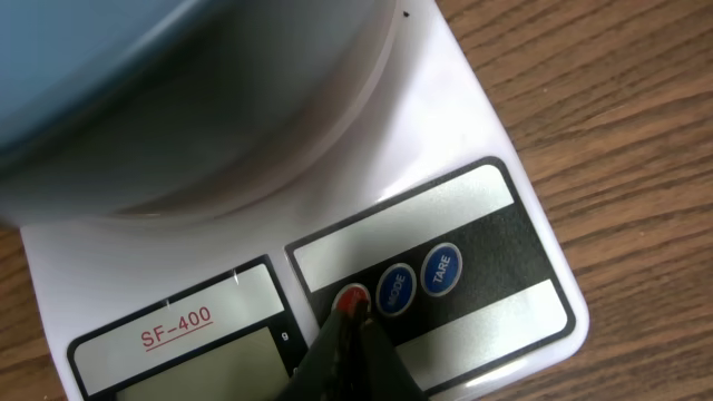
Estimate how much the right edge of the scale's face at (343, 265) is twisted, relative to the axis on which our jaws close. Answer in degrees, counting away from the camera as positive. -3
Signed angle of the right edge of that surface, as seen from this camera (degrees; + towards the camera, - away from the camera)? 5
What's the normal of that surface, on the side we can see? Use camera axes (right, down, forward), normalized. [-0.06, -0.07, -1.00]
